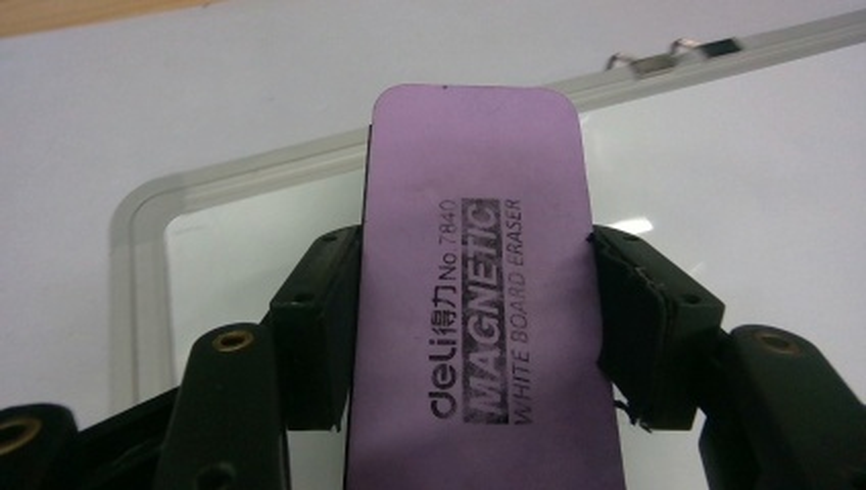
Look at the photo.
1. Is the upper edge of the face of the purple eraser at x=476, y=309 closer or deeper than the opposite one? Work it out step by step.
Normal (right, down, forward): x=0.03, y=-0.39, z=-0.92
Result: Deeper
